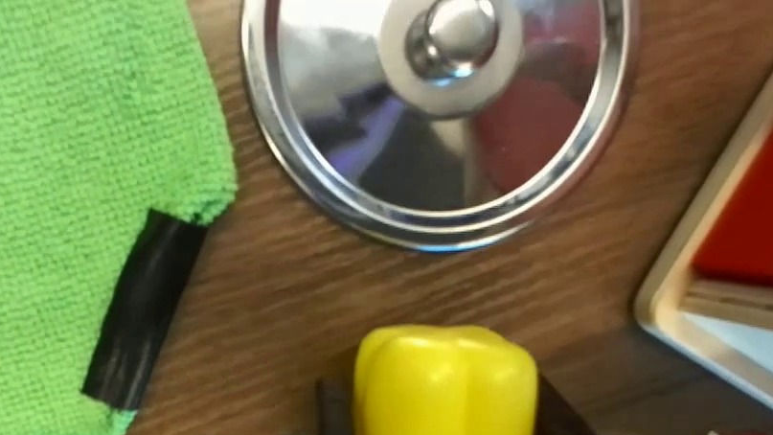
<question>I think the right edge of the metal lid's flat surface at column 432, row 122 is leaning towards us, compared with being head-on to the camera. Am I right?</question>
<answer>no</answer>
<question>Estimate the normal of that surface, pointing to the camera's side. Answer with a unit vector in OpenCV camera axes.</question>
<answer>[0.22, 0.06, -0.97]</answer>
